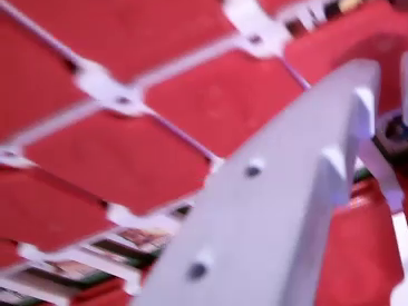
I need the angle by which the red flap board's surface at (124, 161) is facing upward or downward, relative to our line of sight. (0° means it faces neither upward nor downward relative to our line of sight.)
downward by 56°
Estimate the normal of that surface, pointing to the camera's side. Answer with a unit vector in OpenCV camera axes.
[-0.06, 0.82, -0.58]
